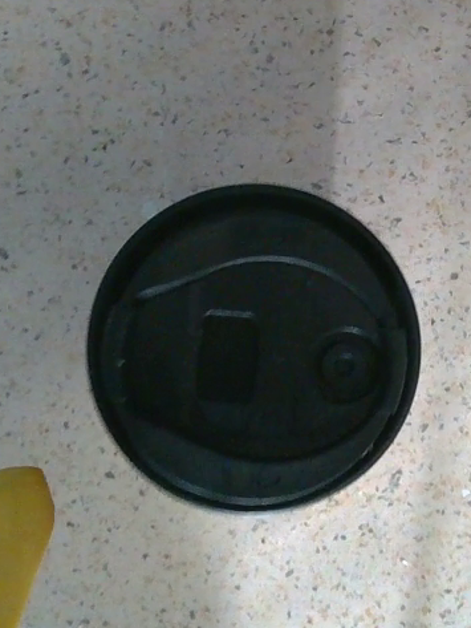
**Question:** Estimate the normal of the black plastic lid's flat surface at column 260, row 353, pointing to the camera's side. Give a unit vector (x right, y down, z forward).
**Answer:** x=0.00, y=0.06, z=-1.00

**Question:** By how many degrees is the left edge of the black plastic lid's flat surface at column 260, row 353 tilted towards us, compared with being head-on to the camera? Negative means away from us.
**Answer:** 3

